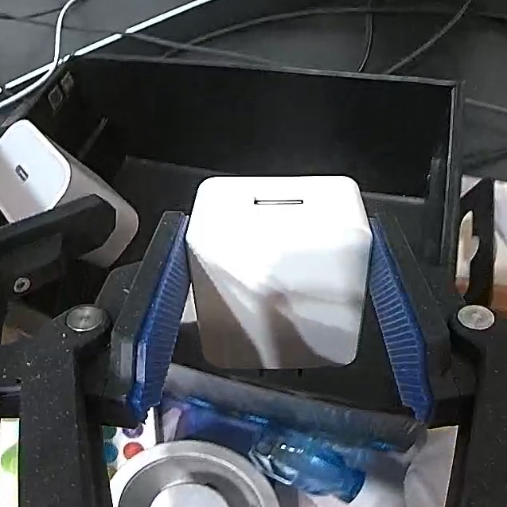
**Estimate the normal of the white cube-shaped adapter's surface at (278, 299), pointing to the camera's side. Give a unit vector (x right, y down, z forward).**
x=-0.04, y=0.61, z=-0.79

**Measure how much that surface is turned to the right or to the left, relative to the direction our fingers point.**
0 deg

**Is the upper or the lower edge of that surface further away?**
Lower

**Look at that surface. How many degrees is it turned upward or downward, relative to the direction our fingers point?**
6 deg down

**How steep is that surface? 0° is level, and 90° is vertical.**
69 deg

